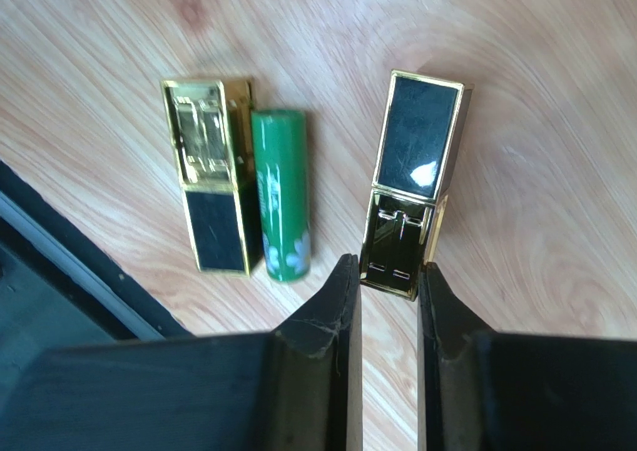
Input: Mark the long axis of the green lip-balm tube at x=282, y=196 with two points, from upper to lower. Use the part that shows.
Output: x=275, y=109 and x=289, y=281
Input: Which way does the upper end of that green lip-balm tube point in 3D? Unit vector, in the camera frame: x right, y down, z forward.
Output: x=-0.05, y=-0.91, z=-0.40
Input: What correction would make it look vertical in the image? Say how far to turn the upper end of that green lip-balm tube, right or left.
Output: Turn it right by 5°.
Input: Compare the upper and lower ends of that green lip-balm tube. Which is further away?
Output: Lower.
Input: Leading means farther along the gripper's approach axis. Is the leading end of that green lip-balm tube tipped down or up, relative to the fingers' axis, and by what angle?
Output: Up by 63°.
